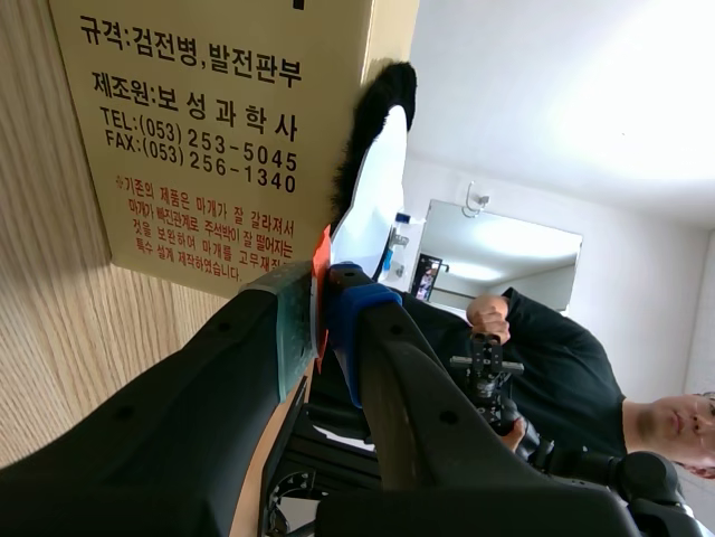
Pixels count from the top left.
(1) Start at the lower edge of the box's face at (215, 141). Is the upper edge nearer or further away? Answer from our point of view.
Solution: Nearer.
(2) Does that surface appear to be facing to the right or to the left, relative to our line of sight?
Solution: To the left.
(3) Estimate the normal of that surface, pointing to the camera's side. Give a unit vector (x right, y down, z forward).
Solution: [-0.28, 0.55, -0.78]
